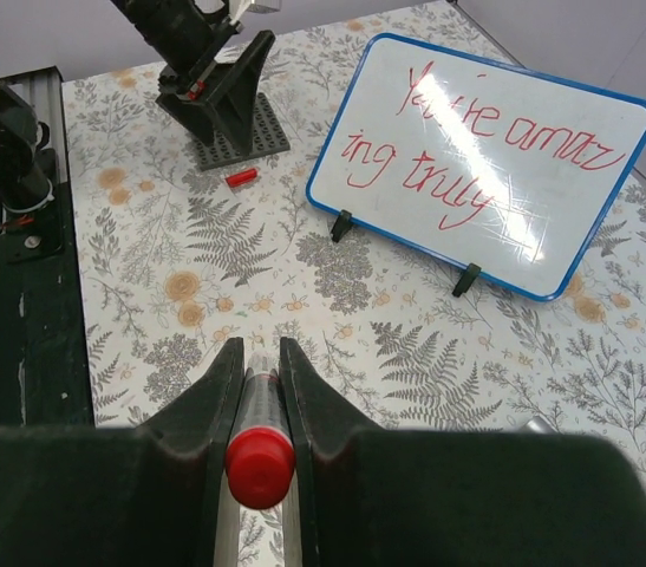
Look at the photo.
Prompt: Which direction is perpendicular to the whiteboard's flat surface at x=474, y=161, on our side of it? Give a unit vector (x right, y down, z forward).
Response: (-0.28, 0.00, -0.96)

